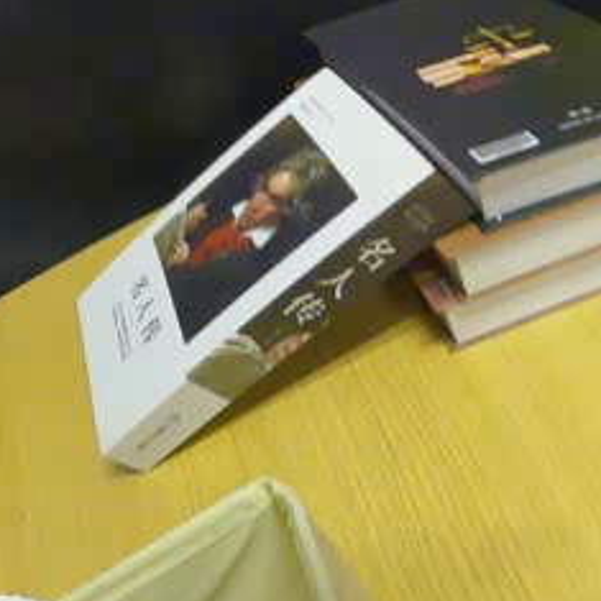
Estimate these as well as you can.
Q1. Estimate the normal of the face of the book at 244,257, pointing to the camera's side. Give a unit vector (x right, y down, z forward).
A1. x=-0.66, y=-0.46, z=-0.60

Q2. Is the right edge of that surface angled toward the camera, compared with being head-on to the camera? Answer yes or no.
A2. Yes

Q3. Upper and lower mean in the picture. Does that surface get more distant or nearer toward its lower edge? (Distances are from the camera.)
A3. Nearer

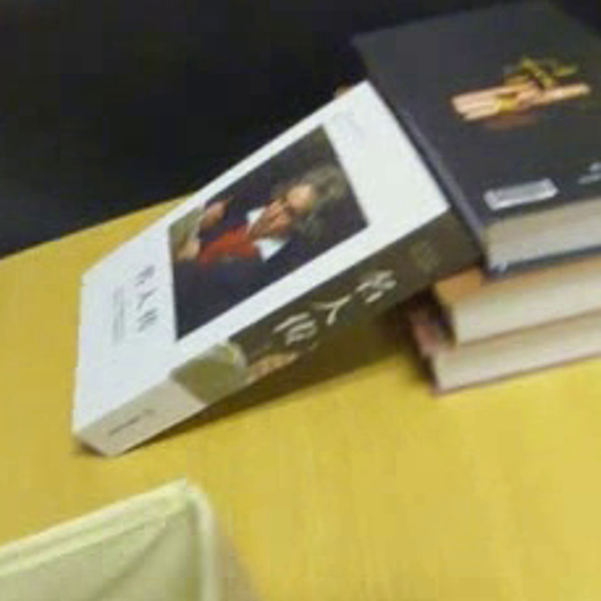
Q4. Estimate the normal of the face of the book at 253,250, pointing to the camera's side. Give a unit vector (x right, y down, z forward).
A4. x=-0.58, y=-0.56, z=-0.58

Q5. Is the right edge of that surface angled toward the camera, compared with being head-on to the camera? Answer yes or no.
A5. Yes

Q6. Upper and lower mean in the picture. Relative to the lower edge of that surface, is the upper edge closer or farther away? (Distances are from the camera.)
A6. Farther away

